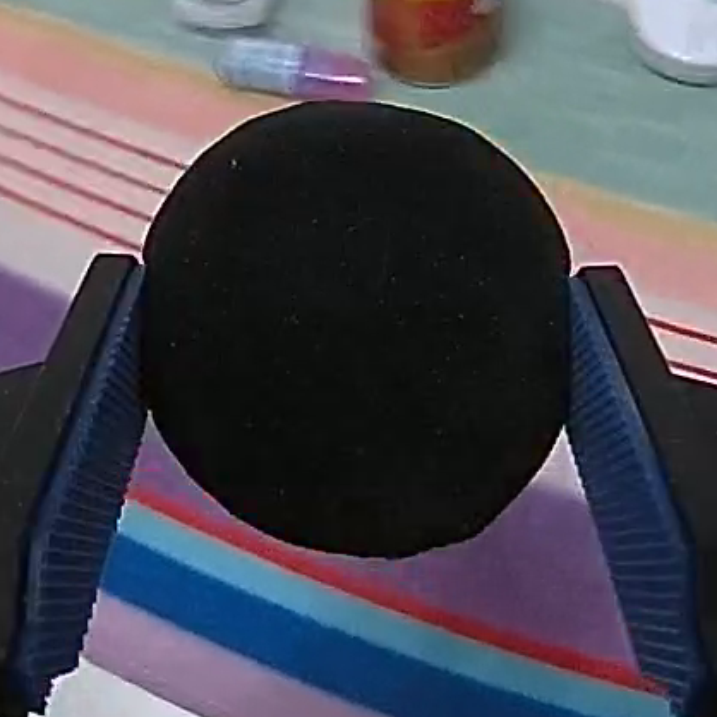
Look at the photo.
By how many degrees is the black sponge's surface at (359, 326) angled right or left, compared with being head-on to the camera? 1° right
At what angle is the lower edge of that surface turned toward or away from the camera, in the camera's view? 5° toward the camera
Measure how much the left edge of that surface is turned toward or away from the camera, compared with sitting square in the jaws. 0°
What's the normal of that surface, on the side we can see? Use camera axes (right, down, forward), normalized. x=0.02, y=-0.05, z=-1.00
